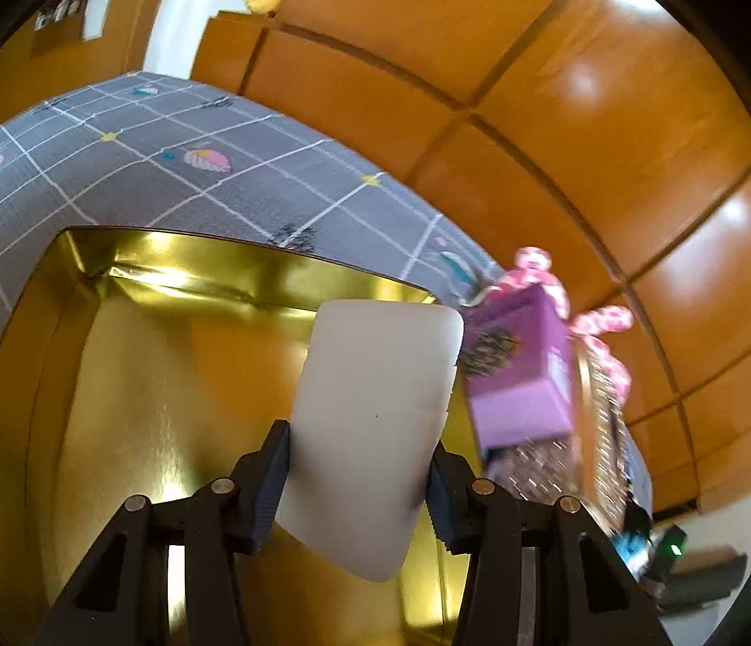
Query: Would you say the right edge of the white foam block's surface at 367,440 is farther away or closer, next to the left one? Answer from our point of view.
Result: closer
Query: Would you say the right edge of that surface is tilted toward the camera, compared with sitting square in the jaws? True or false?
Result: true
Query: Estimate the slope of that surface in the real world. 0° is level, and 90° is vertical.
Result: 55°
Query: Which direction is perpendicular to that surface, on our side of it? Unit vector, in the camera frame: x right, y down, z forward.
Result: [-0.45, -0.37, -0.81]
